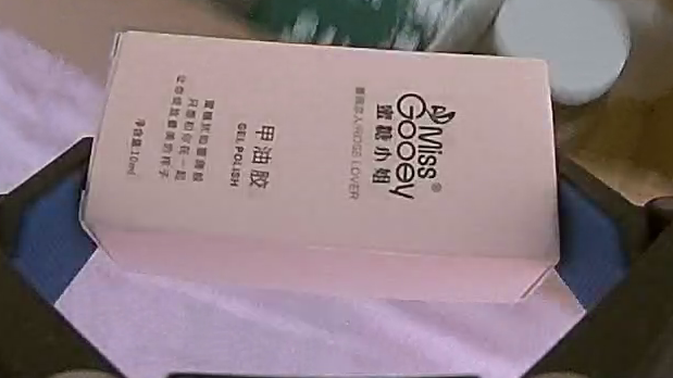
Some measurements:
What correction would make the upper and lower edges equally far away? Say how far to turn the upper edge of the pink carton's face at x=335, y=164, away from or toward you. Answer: Turn it toward me by 16 deg
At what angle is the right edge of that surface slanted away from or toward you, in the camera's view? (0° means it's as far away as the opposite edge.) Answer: Away by 2 deg
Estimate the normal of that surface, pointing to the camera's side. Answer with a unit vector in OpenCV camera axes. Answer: [0.03, -0.24, -0.97]
